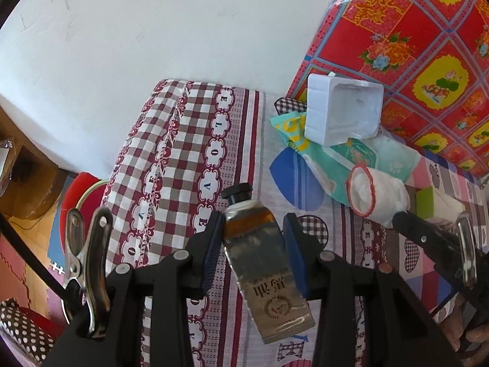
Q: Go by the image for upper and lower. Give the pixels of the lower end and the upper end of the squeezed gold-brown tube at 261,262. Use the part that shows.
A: 289,337 and 235,184
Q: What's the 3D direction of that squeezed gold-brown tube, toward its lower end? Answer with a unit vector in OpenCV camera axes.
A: [0.30, 0.88, -0.38]
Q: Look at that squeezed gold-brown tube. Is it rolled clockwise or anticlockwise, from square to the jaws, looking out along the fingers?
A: anticlockwise
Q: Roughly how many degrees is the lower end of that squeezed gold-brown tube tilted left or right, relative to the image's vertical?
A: 19 degrees right
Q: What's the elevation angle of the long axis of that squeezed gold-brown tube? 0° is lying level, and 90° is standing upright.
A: 6 degrees
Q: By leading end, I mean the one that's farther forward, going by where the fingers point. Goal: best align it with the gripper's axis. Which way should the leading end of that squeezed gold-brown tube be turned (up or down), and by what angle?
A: turn it 46 degrees down
